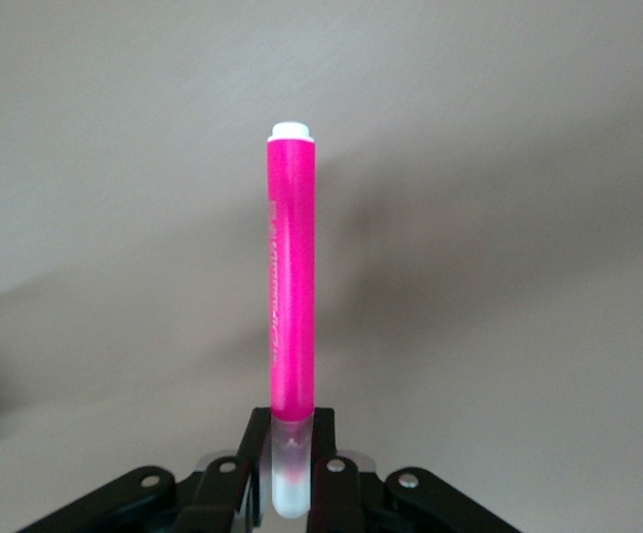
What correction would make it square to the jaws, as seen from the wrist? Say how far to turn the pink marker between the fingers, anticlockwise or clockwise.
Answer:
Turn it anticlockwise by 2°
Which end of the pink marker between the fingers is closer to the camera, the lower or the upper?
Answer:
The upper end
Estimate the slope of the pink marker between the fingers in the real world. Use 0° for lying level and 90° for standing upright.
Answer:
6°
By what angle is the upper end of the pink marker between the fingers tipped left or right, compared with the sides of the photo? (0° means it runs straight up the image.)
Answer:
0°
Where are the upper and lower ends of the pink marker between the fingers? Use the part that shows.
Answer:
[291, 122] and [292, 517]
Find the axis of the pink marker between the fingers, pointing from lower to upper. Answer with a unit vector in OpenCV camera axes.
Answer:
x=0.02, y=-0.98, z=-0.22
